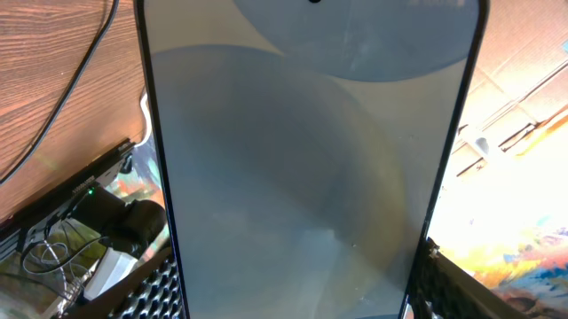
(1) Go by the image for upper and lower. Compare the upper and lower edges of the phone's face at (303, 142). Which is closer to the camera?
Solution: Upper
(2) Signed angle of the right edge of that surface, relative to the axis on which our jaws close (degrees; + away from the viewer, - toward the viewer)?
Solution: 0
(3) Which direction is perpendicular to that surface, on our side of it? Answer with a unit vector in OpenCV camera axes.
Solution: x=-0.01, y=0.37, z=-0.93
